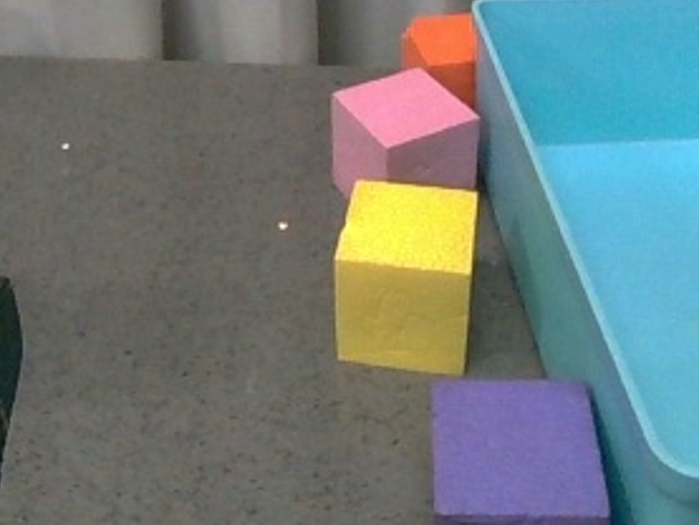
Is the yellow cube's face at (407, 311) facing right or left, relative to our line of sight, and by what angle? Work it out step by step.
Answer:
Normal (right, down, forward): x=-0.18, y=0.66, z=-0.73
Result: left by 11°
